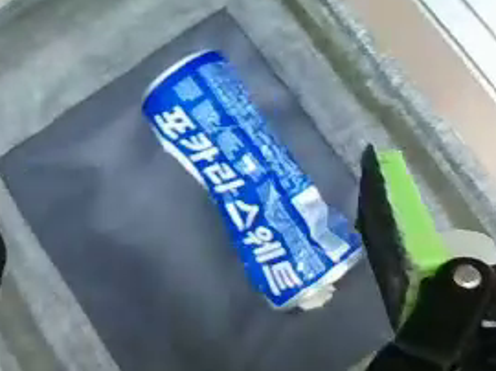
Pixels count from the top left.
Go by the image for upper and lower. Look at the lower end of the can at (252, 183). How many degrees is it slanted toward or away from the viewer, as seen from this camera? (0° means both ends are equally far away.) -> 6° toward.
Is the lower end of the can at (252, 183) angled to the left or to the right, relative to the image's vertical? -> Right.
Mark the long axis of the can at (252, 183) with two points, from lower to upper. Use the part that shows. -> (332, 298) and (171, 67)
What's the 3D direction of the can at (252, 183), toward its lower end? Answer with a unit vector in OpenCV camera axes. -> [0.57, 0.82, -0.11]
